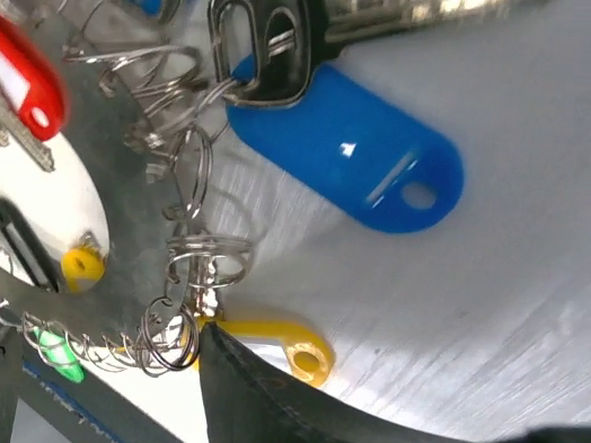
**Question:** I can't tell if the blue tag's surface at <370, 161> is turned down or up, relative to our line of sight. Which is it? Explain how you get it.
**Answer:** Normal (right, down, forward): [-0.29, 0.46, -0.84]
Result: down

